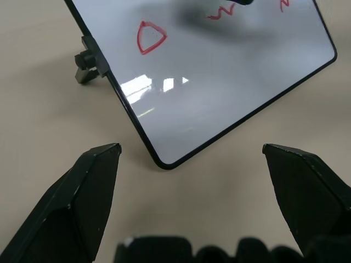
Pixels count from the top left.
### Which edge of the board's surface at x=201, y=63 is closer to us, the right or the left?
left

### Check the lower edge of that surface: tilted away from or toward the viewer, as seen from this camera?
toward

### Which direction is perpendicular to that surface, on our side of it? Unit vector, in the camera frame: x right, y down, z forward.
[0.36, -0.09, -0.93]

